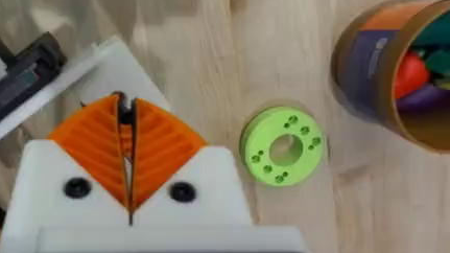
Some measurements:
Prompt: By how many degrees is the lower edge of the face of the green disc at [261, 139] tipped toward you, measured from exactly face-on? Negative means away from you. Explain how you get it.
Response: Normal (right, down, forward): [0.32, 0.32, -0.89]
Result: -22

